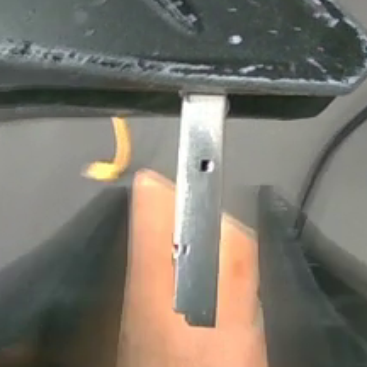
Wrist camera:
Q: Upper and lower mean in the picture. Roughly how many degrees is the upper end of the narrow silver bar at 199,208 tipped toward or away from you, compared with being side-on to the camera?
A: 1 degree away from me.
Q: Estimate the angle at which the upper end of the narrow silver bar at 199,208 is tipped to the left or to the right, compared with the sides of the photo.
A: 3 degrees to the right.
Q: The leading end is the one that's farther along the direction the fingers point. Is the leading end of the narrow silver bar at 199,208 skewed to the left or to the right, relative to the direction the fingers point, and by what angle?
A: 3 degrees to the right.
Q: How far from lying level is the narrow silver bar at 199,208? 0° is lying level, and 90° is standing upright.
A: 17 degrees.
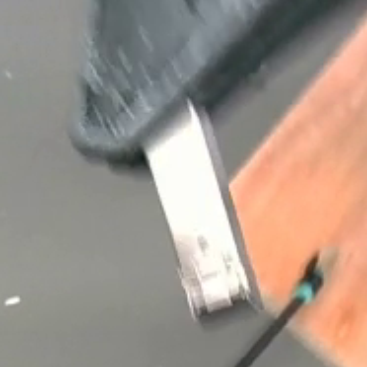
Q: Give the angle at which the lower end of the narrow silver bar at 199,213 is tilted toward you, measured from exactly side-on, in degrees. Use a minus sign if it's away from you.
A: 17
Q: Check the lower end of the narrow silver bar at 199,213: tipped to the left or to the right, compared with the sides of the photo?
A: To the right.
